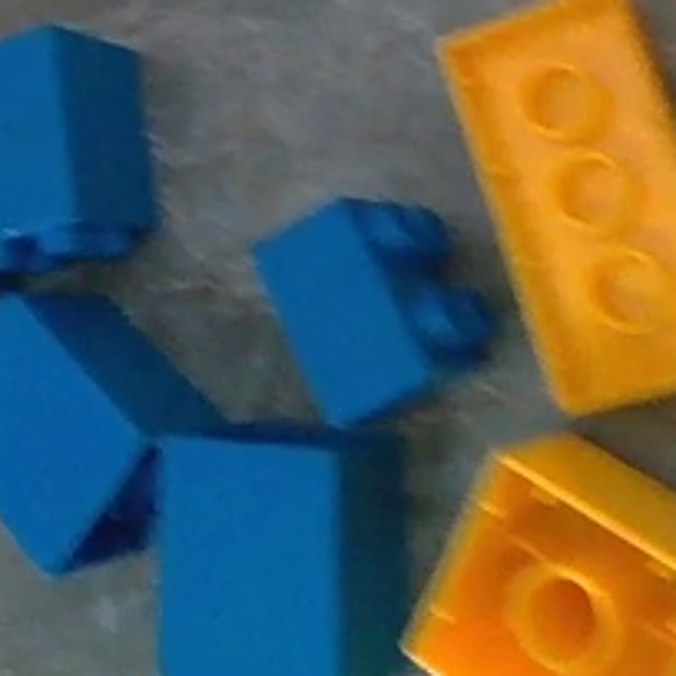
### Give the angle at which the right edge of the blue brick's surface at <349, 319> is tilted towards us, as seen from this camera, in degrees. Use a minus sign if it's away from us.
23

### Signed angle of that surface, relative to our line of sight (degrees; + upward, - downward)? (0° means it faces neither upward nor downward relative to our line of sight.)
-1

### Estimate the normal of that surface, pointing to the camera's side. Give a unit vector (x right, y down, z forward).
(-0.39, 0.04, -0.92)

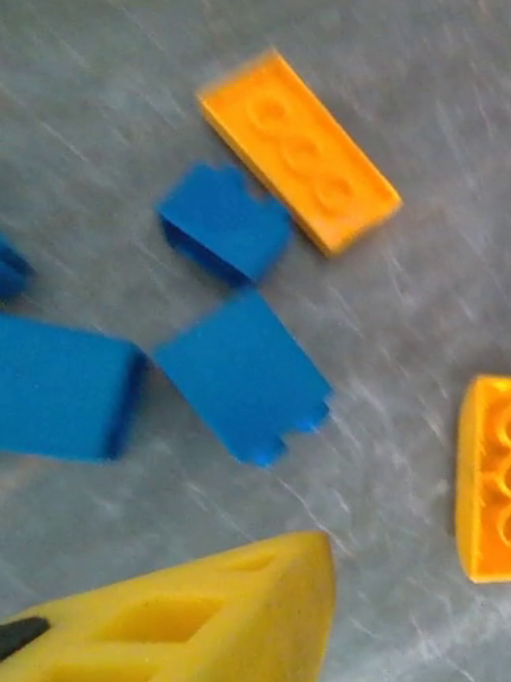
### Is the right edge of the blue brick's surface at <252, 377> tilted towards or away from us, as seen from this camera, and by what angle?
Away from us by 1°

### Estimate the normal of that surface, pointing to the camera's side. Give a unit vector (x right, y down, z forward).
(0.03, -0.15, -0.99)

